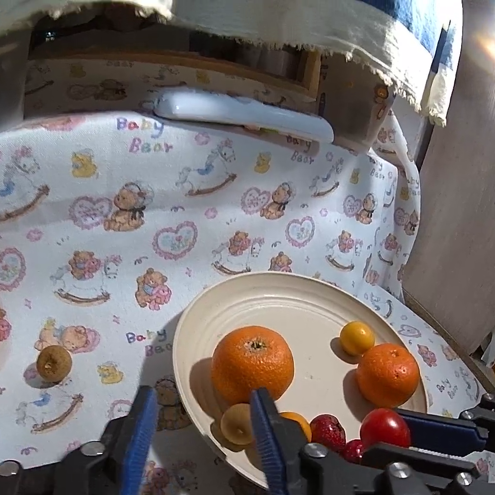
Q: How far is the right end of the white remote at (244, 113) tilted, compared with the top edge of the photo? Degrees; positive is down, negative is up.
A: 10
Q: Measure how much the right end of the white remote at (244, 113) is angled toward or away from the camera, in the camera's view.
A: away by 28 deg
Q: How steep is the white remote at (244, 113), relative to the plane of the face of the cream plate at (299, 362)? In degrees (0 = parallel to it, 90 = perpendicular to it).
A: 2 deg
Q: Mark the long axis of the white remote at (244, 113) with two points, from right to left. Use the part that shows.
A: (334, 136) and (151, 103)
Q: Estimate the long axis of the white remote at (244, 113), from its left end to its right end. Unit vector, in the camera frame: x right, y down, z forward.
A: [0.88, -0.02, 0.47]
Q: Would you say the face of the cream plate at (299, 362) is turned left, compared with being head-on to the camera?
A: no
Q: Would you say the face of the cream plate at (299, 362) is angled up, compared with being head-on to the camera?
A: yes
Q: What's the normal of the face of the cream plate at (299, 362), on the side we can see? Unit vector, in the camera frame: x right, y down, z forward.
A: [0.28, -0.83, -0.48]
